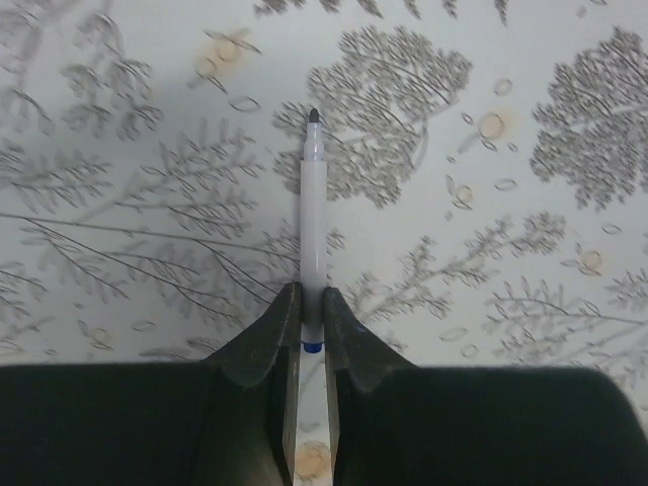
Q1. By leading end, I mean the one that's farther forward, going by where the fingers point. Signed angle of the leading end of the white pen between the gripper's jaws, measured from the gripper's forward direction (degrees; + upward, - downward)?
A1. 53

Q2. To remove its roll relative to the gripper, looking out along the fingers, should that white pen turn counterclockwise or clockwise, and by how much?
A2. turn it counterclockwise by 1 degree

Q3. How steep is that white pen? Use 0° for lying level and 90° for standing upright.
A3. 2 degrees

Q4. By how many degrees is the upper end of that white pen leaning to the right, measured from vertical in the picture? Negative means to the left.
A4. 1

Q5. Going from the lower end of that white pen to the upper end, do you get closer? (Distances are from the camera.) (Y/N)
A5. Y

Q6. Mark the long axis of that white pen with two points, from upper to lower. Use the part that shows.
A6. (315, 108) and (312, 352)

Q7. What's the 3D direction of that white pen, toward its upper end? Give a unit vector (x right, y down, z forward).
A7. [0.02, -0.98, -0.22]

